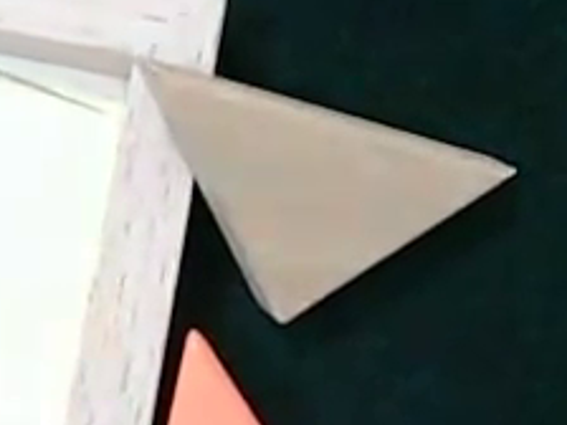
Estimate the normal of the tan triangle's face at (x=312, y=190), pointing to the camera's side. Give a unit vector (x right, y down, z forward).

[0.13, -0.07, -0.99]

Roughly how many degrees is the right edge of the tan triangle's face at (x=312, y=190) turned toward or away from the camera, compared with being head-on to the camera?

Away by 9°.

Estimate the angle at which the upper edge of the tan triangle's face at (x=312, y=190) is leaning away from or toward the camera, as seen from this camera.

Away by 5°.

